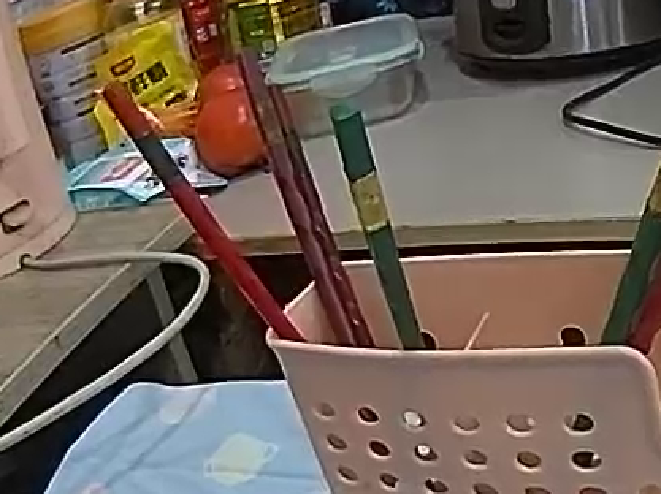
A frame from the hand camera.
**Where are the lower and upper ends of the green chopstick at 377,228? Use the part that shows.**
415,351 and 342,105

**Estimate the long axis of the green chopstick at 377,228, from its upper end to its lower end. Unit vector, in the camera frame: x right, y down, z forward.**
[0.25, 0.66, 0.71]

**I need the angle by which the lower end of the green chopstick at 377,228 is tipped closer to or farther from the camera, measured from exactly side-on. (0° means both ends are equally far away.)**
46 degrees farther.

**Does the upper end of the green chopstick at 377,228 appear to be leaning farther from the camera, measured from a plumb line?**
Nope.

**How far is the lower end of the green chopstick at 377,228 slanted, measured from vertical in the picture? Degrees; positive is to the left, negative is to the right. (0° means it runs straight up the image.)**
-16

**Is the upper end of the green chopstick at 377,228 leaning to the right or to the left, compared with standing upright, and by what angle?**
2 degrees left.

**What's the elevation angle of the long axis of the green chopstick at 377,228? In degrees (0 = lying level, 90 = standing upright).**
67 degrees.

